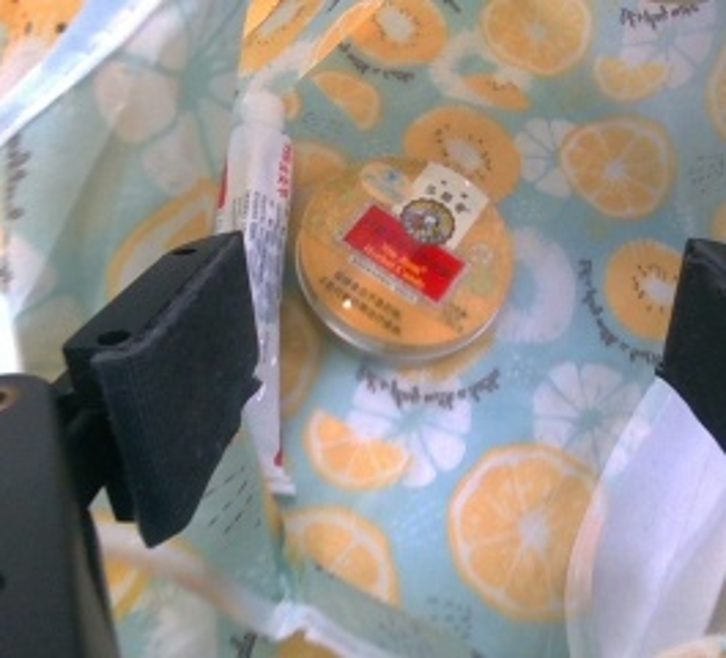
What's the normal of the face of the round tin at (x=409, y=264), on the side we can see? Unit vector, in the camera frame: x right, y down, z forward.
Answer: (0.12, -0.39, -0.91)
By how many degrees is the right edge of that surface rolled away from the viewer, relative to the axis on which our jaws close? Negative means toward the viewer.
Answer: 12
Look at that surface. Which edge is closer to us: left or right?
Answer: left
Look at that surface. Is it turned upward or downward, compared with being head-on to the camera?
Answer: up
